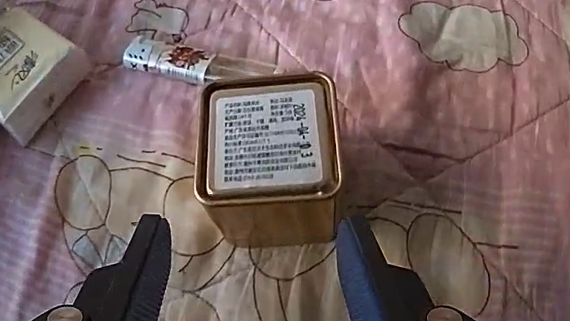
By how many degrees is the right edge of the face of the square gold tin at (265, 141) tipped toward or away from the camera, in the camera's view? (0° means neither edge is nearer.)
Toward by 7°.
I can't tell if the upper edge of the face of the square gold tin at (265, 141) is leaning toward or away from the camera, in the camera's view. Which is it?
Away.
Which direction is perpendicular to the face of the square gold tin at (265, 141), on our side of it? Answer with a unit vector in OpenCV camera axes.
x=-0.08, y=-0.39, z=-0.92
